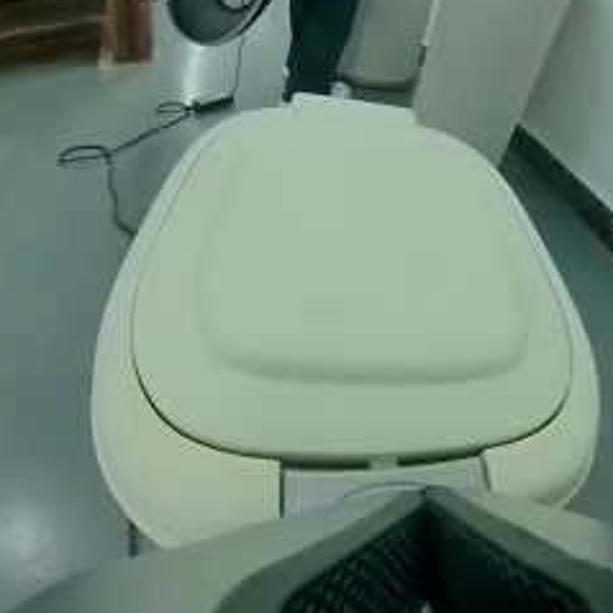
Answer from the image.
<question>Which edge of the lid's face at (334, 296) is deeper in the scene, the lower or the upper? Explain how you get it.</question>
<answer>Normal (right, down, forward): [0.02, -0.61, -0.79]
Result: upper</answer>
